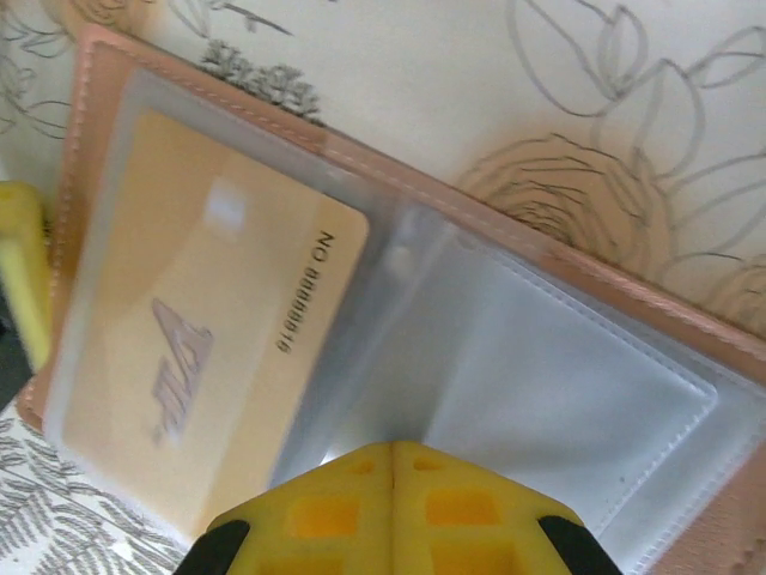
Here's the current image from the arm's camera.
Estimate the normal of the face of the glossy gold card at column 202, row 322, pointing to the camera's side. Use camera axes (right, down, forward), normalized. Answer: x=-0.31, y=0.19, z=-0.93
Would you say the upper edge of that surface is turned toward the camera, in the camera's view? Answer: Yes
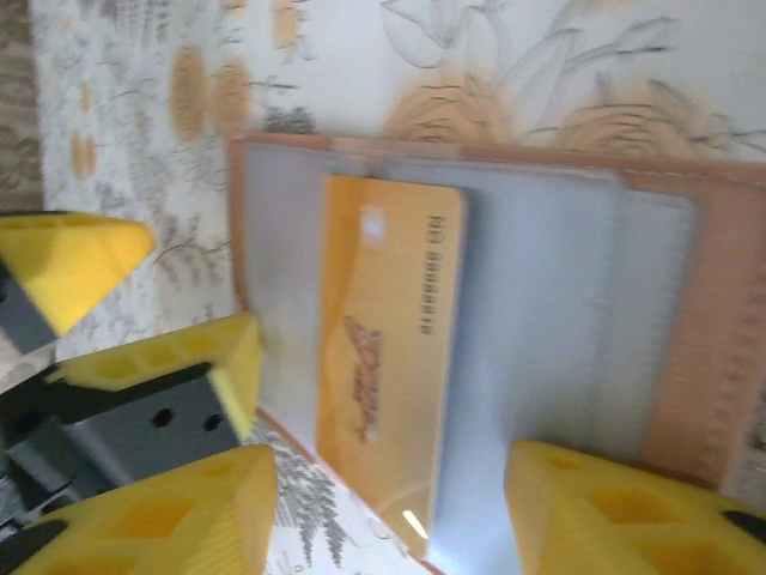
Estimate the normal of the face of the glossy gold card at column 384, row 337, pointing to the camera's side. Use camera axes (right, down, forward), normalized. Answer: x=-0.73, y=0.14, z=-0.67
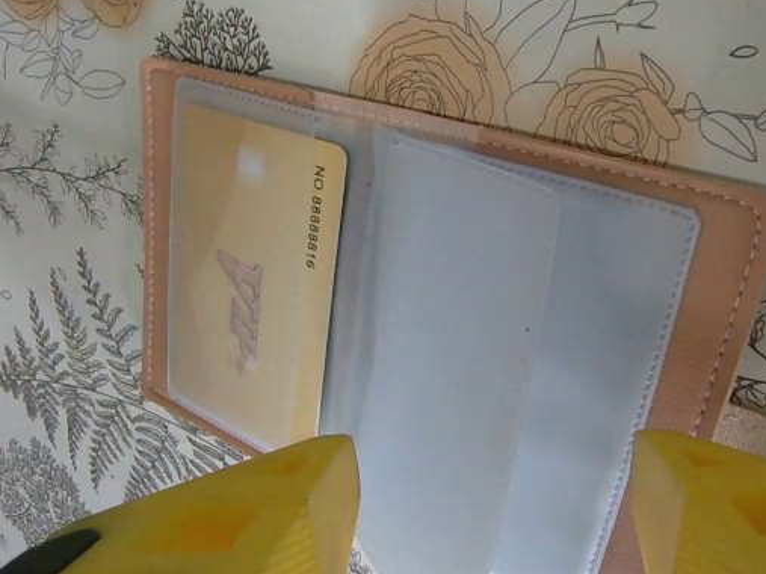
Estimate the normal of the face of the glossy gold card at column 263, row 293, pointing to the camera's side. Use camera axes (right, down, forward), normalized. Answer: x=-0.57, y=0.26, z=-0.78
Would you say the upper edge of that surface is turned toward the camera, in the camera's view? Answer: Yes
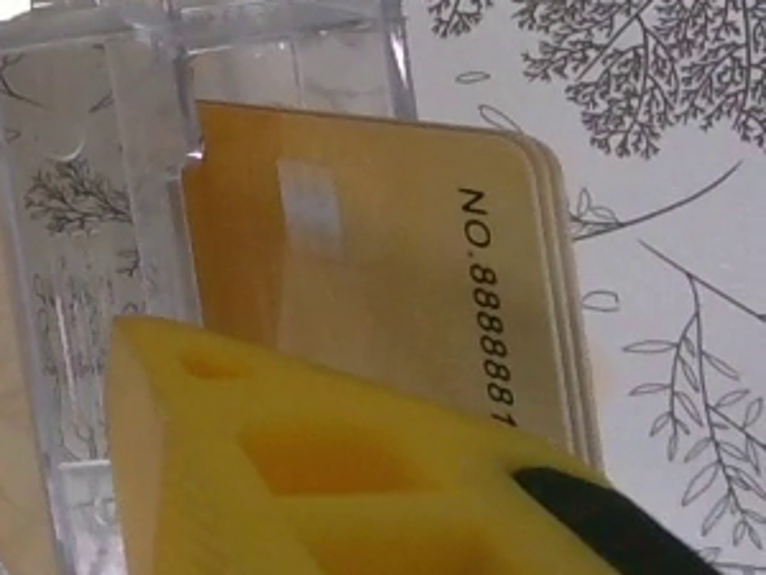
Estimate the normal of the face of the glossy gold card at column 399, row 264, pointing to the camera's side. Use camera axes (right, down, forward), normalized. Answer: x=-0.69, y=0.29, z=-0.67
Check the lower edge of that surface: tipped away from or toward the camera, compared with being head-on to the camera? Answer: Away
